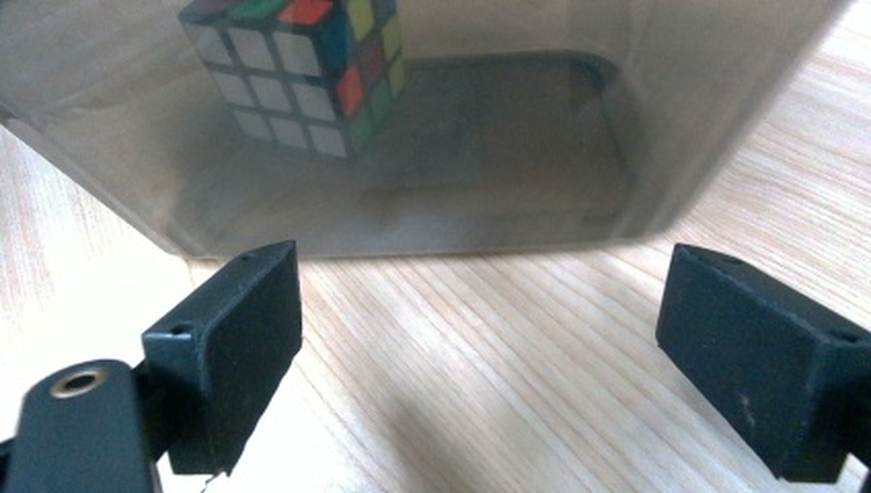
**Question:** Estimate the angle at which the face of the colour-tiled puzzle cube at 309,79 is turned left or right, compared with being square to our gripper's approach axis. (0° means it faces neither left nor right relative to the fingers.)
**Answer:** Left by 1 degree

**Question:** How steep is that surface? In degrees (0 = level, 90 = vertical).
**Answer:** 84 degrees

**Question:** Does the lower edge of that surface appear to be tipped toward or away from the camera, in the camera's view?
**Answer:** Away from the camera

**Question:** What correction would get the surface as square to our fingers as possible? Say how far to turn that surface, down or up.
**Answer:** Turn it up by 42 degrees

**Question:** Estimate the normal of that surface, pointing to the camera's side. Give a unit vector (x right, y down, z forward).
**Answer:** (-0.01, 0.87, -0.50)

